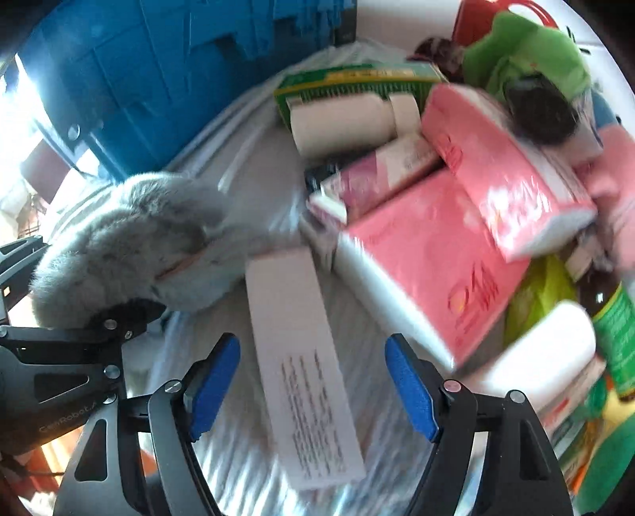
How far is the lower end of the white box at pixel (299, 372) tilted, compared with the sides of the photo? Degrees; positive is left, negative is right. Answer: -13
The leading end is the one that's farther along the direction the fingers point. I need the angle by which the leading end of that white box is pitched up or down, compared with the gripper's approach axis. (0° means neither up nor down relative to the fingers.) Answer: up by 51°
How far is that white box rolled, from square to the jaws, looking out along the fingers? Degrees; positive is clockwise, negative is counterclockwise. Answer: -16
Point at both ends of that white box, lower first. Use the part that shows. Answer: (329, 488) and (275, 251)
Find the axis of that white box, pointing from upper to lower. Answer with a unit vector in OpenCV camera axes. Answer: [0.23, 0.87, -0.43]
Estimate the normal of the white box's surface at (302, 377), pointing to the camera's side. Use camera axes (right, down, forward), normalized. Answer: [0.00, -0.45, -0.90]
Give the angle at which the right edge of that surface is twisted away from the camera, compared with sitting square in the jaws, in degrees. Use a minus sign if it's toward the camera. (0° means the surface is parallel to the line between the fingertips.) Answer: -1
